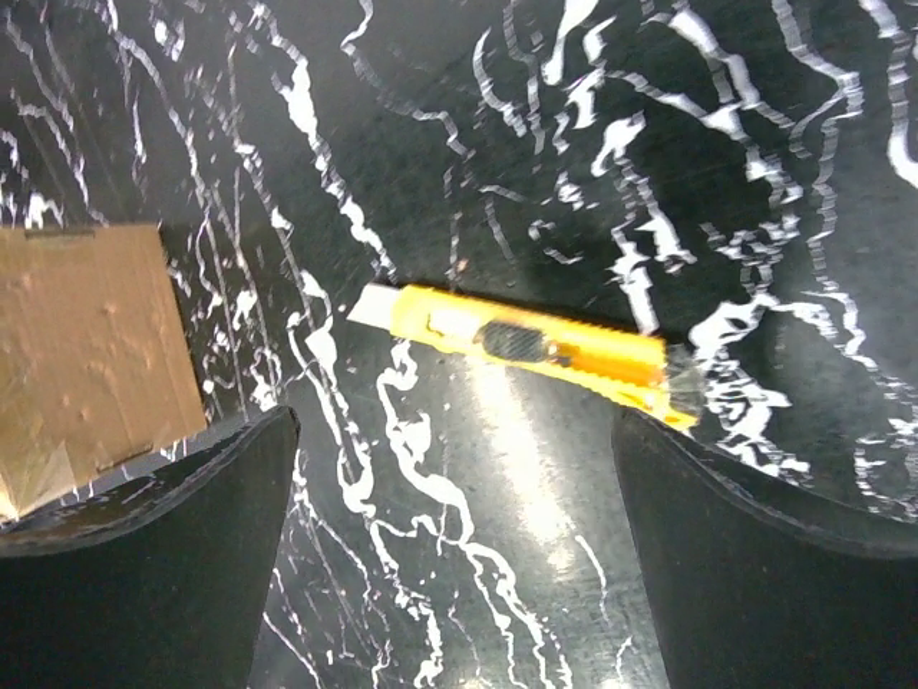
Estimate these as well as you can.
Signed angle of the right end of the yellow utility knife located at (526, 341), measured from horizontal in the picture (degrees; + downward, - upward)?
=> 15
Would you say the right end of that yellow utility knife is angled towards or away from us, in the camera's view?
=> Towards us
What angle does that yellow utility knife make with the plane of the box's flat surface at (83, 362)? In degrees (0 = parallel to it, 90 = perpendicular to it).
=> 70°
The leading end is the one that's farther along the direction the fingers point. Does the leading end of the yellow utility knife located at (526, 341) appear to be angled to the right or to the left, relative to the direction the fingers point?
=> To the left
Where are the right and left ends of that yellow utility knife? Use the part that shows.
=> (708, 389) and (354, 296)
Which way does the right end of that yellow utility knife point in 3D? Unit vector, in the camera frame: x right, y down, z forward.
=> [0.92, 0.25, -0.31]
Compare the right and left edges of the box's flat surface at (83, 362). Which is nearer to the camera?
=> The left edge
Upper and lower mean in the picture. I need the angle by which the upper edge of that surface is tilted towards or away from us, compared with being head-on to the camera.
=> Away from us by 6°
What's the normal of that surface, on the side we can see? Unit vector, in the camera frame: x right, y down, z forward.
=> [0.93, -0.10, -0.36]
